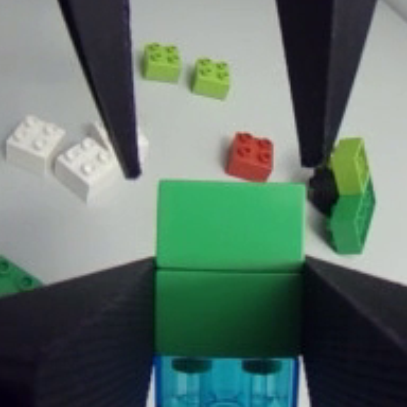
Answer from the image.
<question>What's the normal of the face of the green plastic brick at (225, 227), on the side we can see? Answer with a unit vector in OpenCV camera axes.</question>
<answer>x=0.00, y=-0.07, z=-1.00</answer>
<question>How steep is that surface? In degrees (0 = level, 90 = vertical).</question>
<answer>40 degrees.</answer>
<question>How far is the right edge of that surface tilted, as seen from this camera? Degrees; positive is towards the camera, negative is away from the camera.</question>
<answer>-3</answer>
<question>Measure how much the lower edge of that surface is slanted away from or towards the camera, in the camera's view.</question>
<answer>1 degree towards.</answer>
